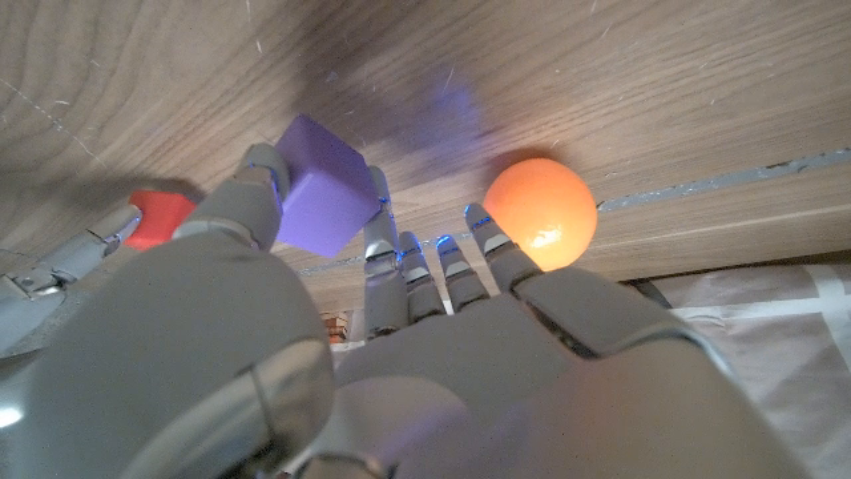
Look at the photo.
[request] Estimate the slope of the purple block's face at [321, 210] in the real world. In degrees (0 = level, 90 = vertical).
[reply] 26°
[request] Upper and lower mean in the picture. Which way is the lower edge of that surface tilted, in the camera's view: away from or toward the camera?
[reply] away from the camera
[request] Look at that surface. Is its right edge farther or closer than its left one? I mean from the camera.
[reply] farther
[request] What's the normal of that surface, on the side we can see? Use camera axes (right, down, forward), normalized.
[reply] x=0.33, y=0.73, z=-0.59
